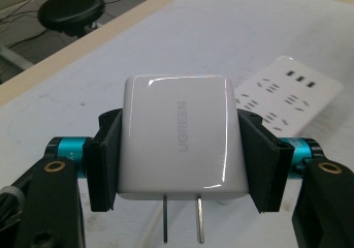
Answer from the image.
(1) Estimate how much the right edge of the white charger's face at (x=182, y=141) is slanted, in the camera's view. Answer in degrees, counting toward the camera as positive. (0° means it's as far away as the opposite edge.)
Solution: -5
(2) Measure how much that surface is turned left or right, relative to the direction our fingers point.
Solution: 1 degree left.
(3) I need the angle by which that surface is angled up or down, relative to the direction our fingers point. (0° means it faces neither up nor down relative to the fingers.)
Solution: 40 degrees up.
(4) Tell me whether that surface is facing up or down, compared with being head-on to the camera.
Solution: Up.
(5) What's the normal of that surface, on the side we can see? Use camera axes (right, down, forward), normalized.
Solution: (0.07, -0.39, -0.92)
